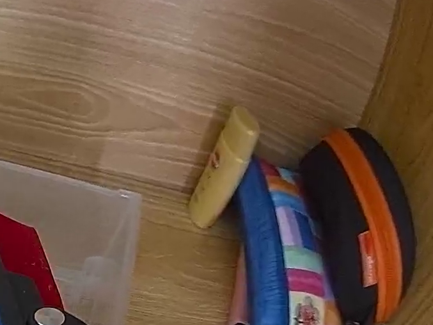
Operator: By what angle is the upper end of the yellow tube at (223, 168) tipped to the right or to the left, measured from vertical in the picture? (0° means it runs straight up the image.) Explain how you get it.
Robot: Ends: upper (247, 109); lower (195, 225)
Result: right by 24°
